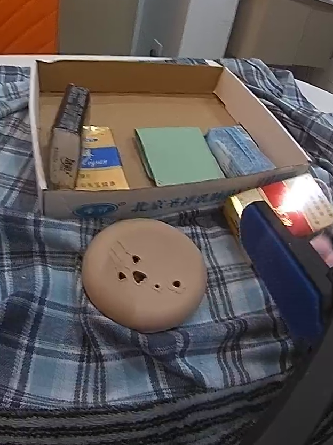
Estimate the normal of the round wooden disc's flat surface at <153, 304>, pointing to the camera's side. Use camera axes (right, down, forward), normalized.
[0.34, -0.56, -0.76]

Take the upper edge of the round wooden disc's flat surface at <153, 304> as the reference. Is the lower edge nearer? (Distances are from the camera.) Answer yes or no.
Yes.

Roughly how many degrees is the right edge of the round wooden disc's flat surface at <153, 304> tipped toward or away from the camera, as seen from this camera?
Away by 20 deg.

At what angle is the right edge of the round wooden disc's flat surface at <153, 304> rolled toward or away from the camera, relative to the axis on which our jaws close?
Away by 11 deg.

